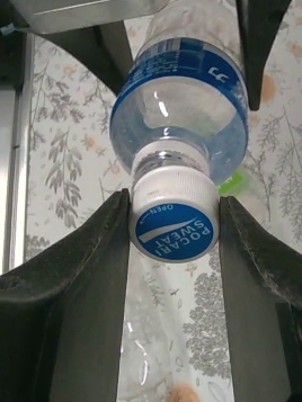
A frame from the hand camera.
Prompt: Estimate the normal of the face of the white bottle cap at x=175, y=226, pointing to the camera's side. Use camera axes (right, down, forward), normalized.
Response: (-0.05, 0.61, -0.79)

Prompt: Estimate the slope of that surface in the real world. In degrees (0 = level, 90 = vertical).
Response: 56°

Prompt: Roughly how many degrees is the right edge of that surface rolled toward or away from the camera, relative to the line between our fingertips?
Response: 1° away

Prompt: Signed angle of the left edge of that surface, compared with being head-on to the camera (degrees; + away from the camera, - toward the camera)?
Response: 0

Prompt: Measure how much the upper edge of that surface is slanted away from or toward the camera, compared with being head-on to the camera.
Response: 41° toward

